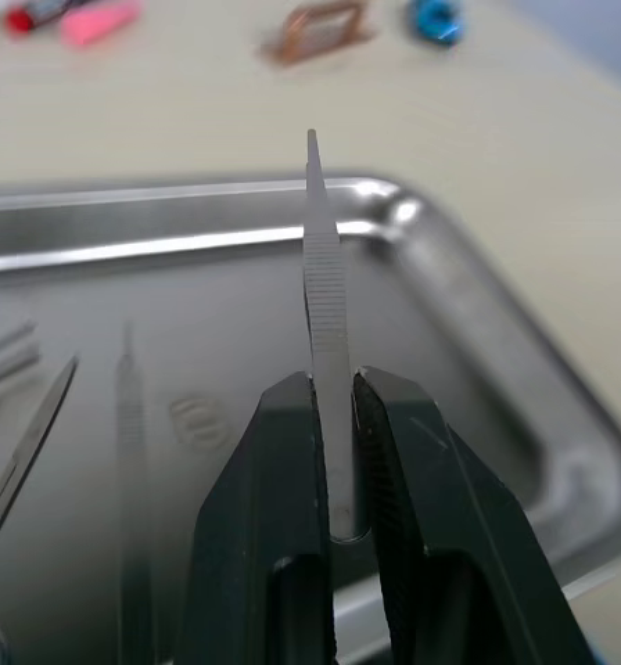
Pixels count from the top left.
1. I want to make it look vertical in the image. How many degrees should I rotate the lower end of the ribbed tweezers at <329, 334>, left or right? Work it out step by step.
Ends: lower <349, 539>; upper <308, 131>
Result: turn it 6 deg left
